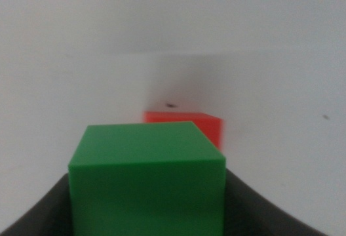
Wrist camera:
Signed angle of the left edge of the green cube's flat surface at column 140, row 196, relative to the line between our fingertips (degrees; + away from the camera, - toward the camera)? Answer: 0
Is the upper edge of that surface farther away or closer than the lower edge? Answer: closer
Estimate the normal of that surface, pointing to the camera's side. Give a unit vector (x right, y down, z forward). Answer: [0.11, 0.25, -0.96]
